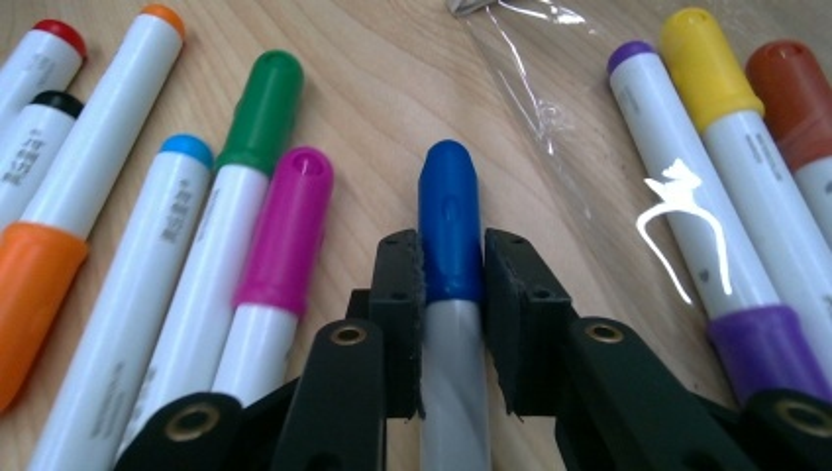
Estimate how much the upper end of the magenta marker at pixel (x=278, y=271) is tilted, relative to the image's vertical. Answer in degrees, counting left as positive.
-14
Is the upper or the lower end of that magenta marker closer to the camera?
lower
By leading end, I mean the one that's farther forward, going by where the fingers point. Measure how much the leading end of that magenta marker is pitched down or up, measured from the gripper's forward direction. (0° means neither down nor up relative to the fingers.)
up by 49 deg
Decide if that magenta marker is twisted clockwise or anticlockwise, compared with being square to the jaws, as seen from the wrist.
clockwise
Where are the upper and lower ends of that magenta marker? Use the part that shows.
(x=309, y=147) and (x=245, y=405)
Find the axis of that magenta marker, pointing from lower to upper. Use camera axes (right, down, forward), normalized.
[0.11, -0.92, 0.39]
